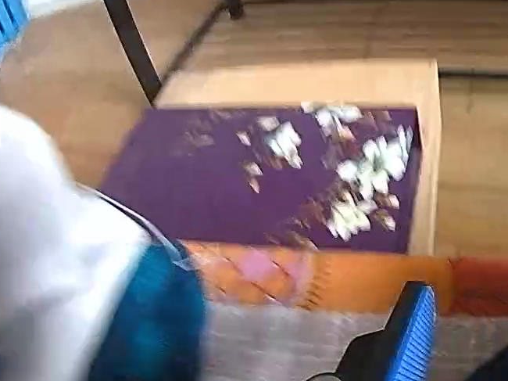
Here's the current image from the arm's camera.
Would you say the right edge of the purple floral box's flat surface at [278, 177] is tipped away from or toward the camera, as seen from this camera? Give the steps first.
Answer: Normal (right, down, forward): (-0.32, -0.63, -0.71)
Result: Toward the camera
